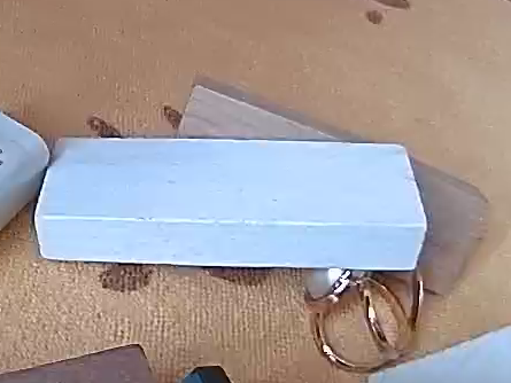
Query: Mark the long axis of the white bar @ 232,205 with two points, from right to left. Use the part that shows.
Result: 425,211 and 36,199
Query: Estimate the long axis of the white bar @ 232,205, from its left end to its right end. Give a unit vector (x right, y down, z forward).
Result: x=1.00, y=0.03, z=0.04
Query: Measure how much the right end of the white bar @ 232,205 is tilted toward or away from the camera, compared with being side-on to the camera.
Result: 0°
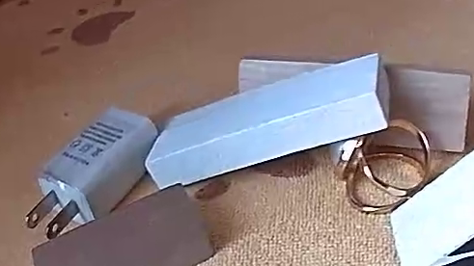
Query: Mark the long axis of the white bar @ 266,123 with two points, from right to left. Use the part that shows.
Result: 388,89 and 145,164
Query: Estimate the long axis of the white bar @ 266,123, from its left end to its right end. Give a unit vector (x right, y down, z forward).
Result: x=0.88, y=-0.26, z=-0.41
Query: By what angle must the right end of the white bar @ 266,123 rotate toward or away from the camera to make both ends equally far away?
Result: Turn it 22° away from the camera
